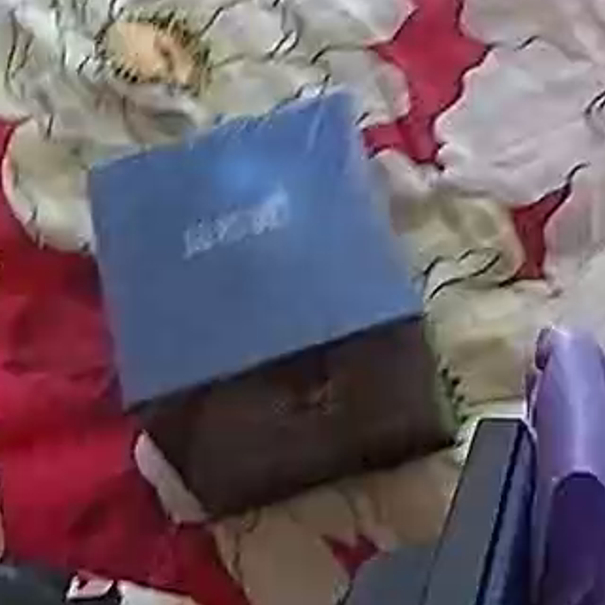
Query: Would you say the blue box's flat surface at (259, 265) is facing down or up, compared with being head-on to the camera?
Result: Up.
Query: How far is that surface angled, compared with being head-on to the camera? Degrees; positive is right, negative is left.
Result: -16
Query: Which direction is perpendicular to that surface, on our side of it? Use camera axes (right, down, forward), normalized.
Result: x=-0.20, y=-0.50, z=-0.84
